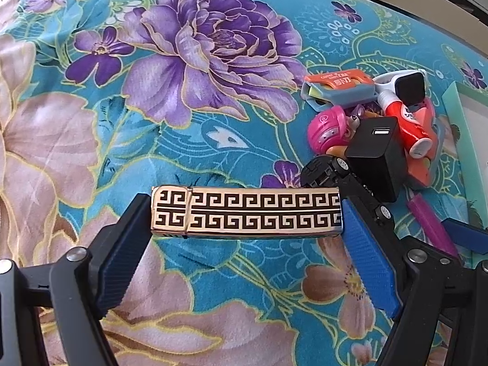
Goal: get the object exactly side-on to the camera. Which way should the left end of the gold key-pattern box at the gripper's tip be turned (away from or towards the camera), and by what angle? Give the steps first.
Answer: Ends: left (150, 210); right (342, 210)
Axis, right to left (right, down, forward): [-1.00, -0.01, -0.07]
Result: Turn it away from the camera by 5°
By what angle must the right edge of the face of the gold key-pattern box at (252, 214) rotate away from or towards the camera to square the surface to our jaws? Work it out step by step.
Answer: Normal (right, down, forward): [0.06, -0.33, -0.94]
Line between the fingertips: [1.00, 0.00, 0.01]
Result: Turn it towards the camera by 3°
